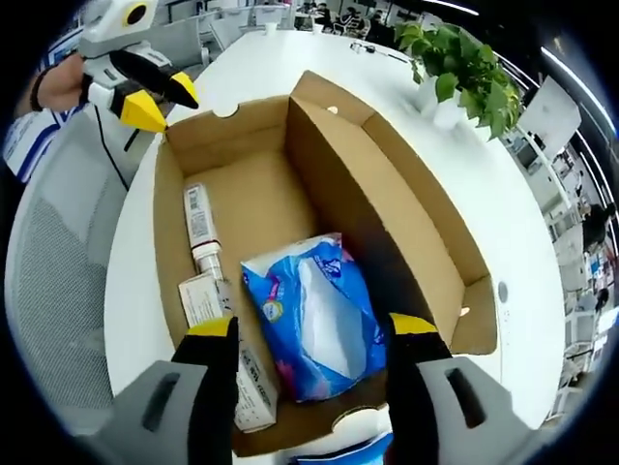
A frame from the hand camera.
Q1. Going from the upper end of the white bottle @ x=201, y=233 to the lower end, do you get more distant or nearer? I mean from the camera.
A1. Nearer

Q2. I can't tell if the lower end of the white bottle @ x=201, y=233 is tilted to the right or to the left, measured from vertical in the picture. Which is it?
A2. Right

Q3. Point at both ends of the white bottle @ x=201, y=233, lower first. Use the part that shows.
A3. x=213, y=281 and x=194, y=184

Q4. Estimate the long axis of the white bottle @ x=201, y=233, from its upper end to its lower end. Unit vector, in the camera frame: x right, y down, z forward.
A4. (0.40, 0.87, -0.30)

